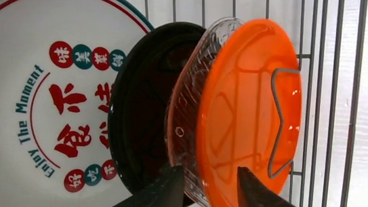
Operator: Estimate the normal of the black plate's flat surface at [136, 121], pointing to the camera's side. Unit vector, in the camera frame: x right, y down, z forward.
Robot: [0.78, 0.05, -0.62]
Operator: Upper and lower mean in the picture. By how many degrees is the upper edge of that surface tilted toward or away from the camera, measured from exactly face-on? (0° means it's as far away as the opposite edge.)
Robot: toward the camera by 7 degrees
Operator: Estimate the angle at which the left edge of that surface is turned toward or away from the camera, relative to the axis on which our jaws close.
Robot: toward the camera by 59 degrees
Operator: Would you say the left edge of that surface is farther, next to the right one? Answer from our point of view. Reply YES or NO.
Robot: NO
